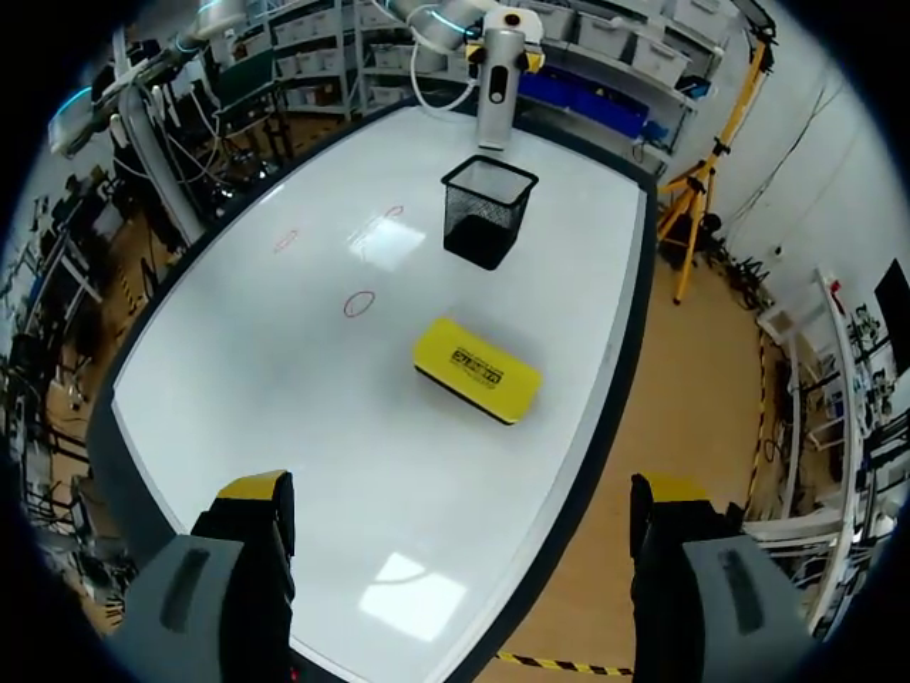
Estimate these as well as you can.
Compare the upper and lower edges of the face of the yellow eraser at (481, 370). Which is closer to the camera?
Lower
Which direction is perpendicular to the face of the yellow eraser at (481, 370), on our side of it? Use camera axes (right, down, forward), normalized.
[0.02, -0.42, -0.91]
